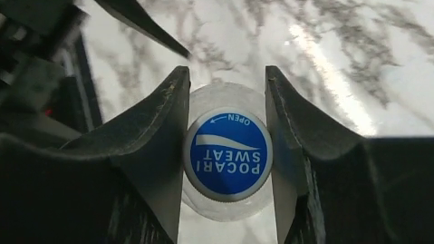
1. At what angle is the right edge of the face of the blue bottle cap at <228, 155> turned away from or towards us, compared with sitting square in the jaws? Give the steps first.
Normal (right, down, forward): [0.01, 0.01, -1.00]
Line between the fingertips: [1.00, 0.00, -0.08]
Result: away by 5°
